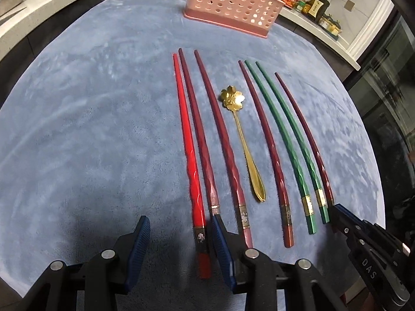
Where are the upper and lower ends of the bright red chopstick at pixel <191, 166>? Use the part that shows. <174, 53> and <205, 279>
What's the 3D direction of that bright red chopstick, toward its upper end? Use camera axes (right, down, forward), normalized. (-0.16, -0.90, 0.40)
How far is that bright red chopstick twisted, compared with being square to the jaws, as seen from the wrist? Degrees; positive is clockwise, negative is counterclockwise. -7
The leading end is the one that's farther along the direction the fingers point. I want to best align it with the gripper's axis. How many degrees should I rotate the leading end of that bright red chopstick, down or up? Turn it 55° down.
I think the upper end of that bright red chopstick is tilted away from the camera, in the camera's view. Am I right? Yep.
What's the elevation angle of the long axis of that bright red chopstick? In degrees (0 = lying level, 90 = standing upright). 0°.
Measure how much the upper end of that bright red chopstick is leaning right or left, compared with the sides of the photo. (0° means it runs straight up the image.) 8° left.
